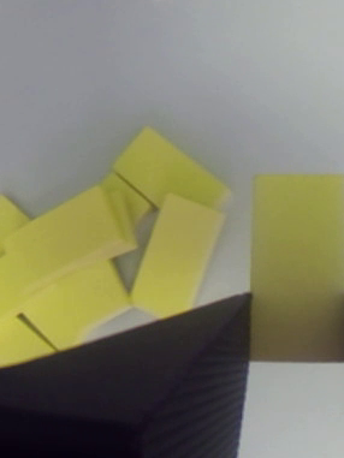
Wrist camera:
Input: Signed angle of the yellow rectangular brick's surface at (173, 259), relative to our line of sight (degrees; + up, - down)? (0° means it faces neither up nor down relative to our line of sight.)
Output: 0
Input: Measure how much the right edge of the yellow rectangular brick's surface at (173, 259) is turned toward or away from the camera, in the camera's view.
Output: Toward by 12°.
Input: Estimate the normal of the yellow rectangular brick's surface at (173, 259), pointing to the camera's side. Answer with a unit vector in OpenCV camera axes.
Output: (-0.22, -0.05, -0.97)
